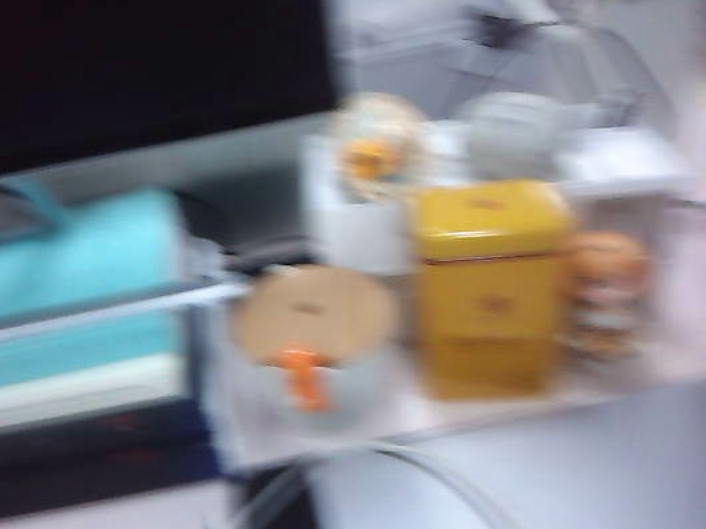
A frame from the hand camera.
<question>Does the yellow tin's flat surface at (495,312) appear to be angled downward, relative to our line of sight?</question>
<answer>Yes.</answer>
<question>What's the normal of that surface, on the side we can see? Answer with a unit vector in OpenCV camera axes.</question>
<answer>x=0.00, y=0.55, z=-0.84</answer>
